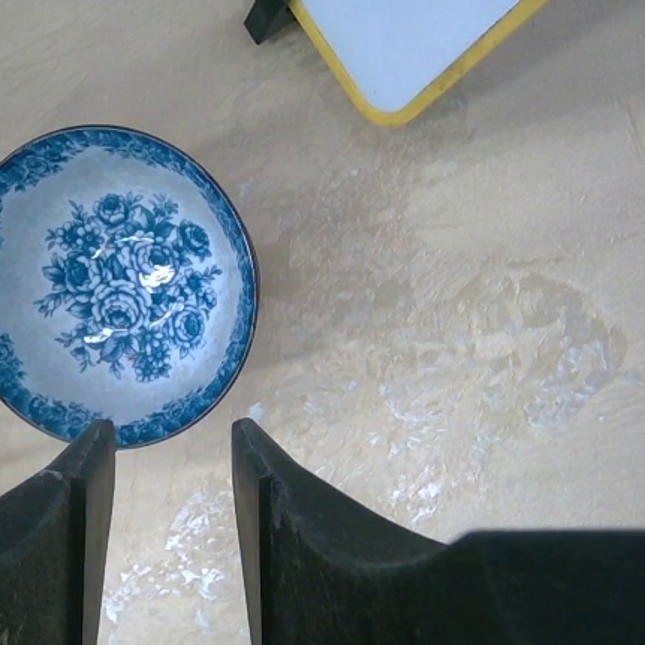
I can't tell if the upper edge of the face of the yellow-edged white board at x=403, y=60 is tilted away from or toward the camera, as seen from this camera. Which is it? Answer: Toward
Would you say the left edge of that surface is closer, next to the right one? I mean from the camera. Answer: No
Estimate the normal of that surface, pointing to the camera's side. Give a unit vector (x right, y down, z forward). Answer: [-0.68, 0.44, -0.58]
